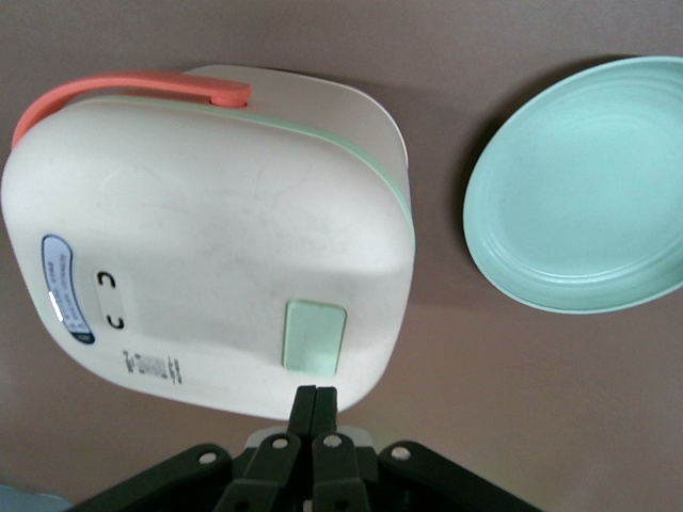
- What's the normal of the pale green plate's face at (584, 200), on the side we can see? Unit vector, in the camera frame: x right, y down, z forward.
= (-0.13, 0.52, -0.85)
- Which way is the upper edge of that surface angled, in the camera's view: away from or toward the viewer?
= Toward
